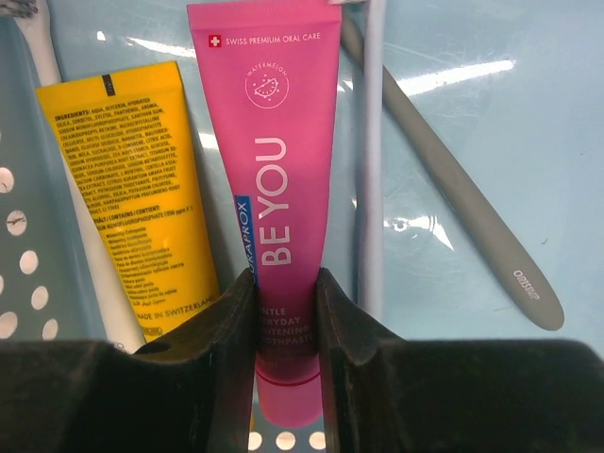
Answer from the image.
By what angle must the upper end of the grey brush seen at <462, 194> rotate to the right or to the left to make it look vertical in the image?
Turn it to the right by 35 degrees.
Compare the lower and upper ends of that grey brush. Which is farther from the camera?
The lower end.
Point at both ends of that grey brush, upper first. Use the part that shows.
<377, 74> and <556, 329>
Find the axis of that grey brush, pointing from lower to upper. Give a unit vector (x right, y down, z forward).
x=-0.64, y=-0.71, z=-0.27
